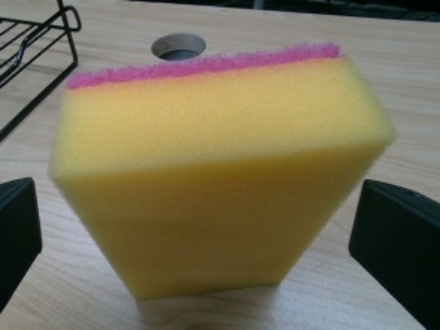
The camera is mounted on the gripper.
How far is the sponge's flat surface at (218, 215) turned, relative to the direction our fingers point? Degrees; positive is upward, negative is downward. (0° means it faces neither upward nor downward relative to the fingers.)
-39

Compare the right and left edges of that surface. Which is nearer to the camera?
The left edge.

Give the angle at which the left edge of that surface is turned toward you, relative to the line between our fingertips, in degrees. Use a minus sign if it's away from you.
5

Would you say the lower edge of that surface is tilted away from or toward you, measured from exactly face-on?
Away from me.

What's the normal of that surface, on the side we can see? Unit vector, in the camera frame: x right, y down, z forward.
x=0.17, y=0.81, z=-0.56

